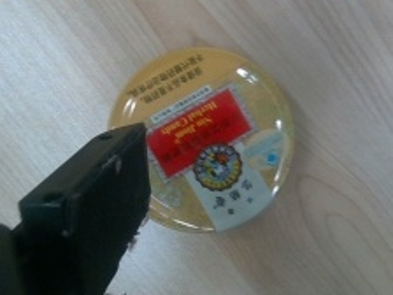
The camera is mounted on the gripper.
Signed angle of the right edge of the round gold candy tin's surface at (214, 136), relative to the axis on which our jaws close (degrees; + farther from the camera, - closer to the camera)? 6
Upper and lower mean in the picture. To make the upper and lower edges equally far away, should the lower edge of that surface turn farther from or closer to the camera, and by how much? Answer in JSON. {"turn": "closer", "degrees": 1}
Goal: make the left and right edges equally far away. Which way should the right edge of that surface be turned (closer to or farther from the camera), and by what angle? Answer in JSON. {"turn": "none", "degrees": 0}
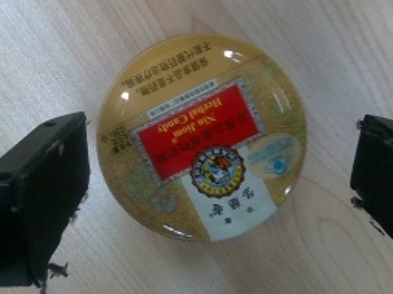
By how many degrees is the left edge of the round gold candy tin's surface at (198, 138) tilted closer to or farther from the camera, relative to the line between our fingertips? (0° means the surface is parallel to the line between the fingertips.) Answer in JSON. {"direction": "closer", "degrees": 3}
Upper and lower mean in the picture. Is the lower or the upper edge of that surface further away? Lower.
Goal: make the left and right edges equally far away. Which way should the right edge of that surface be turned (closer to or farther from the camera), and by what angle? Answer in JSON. {"turn": "closer", "degrees": 5}
